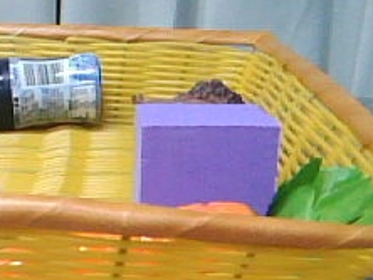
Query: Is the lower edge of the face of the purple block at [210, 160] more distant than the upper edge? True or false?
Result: True
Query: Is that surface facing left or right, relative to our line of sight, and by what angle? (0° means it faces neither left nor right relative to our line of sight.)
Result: 8 degrees right
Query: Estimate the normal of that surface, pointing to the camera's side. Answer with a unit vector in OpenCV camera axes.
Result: (0.11, 0.22, -0.97)
